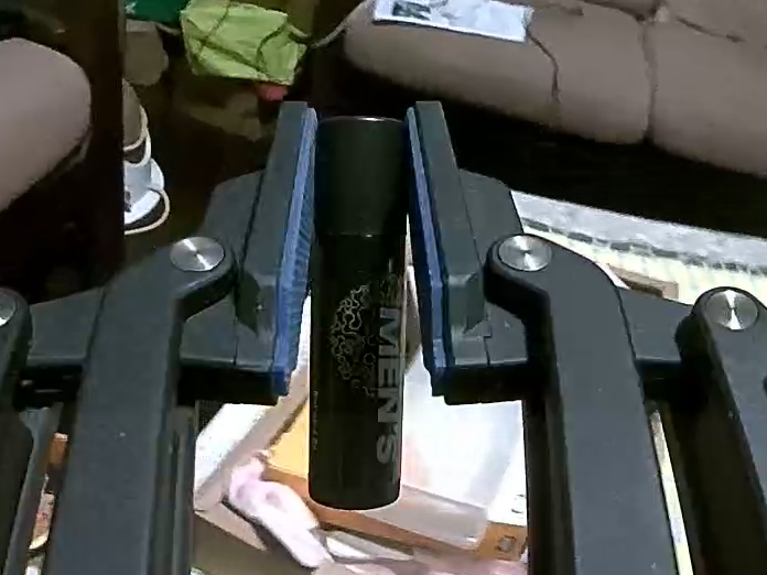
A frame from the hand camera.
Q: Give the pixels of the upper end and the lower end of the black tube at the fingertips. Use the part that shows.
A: (x=362, y=116) and (x=358, y=511)
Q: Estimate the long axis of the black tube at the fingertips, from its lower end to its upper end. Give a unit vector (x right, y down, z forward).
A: [0.01, -0.98, -0.22]
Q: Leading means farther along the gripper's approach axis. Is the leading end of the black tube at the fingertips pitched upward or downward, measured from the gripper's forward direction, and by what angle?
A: 59° up
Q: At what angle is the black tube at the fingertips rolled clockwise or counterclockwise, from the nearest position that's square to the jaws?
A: 0°
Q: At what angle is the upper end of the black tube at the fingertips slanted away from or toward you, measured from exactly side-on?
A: 16° toward
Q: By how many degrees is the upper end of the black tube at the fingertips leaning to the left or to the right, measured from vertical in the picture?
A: 1° right
